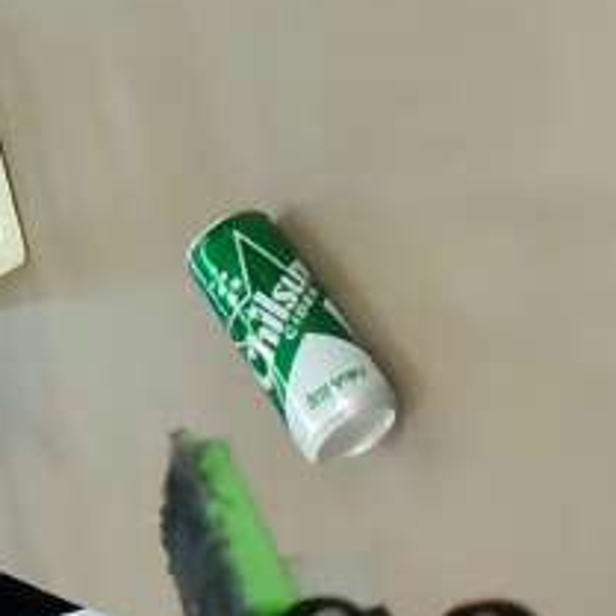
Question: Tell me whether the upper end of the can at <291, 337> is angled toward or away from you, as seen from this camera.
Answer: away from me

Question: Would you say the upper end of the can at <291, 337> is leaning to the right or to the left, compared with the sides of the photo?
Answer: to the left

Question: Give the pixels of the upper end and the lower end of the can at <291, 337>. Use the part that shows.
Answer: <219, 222> and <360, 454>

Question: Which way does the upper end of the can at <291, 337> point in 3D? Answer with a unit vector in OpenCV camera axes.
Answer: x=-0.48, y=-0.74, z=0.48

